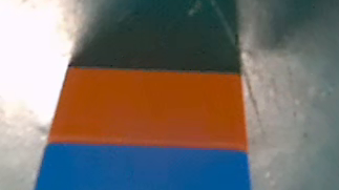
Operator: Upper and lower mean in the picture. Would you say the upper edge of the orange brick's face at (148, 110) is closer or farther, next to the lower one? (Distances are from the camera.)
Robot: farther
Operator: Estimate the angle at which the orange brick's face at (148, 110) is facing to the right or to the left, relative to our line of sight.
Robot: to the right by 3 degrees
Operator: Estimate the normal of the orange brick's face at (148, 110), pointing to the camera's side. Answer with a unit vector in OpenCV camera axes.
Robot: [0.04, -0.86, -0.51]
